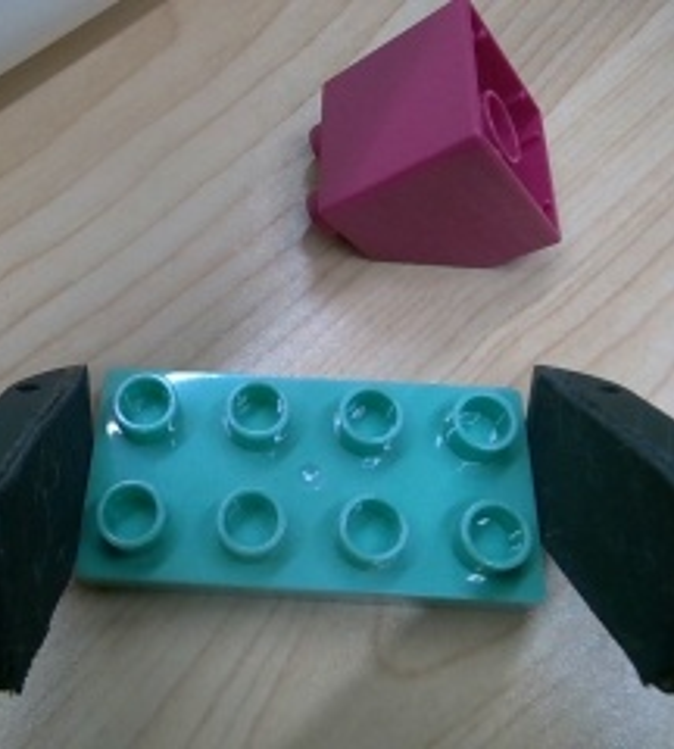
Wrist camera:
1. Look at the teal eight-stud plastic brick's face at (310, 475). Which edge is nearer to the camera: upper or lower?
The lower edge
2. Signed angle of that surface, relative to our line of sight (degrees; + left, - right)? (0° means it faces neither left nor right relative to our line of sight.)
-7
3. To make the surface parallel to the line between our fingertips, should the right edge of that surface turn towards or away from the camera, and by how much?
Turn it 1 degree towards the camera
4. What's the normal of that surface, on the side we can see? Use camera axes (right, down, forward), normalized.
x=0.14, y=-0.45, z=-0.88
